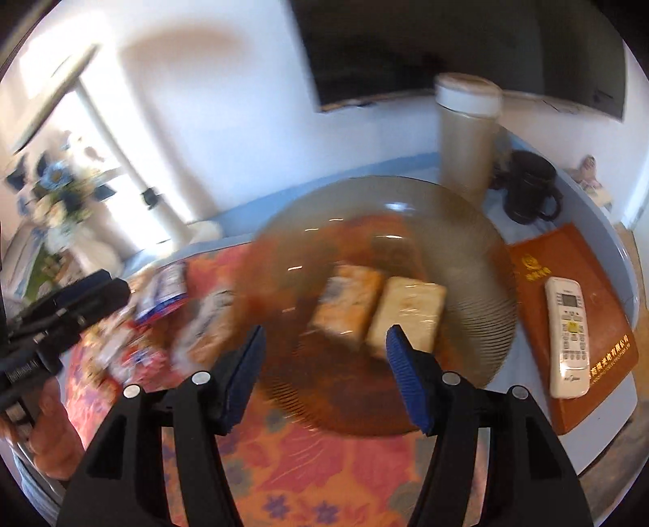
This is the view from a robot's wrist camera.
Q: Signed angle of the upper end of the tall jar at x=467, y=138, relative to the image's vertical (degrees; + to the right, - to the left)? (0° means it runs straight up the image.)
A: 3
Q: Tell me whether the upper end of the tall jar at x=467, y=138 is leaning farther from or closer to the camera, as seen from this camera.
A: Closer to the camera.
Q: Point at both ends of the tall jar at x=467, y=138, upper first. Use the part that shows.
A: x=467, y=74 and x=461, y=203
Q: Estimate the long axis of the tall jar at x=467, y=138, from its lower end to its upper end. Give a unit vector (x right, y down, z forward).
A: (-0.27, -0.57, -0.78)
